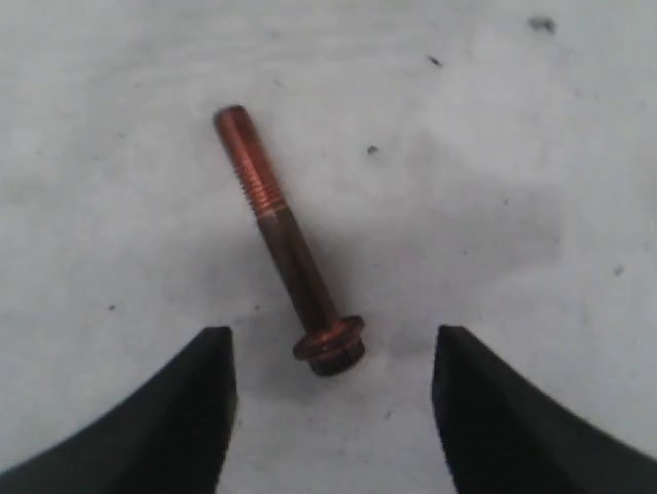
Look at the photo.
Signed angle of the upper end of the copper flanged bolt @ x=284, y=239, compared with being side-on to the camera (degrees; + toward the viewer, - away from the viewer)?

2

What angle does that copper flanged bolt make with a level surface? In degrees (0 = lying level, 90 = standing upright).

5°

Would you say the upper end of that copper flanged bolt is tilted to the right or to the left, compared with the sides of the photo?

to the left

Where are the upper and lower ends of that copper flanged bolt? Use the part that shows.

x=224, y=108 and x=344, y=370

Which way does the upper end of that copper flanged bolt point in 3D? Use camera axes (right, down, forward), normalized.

x=-0.41, y=-0.91, z=-0.08

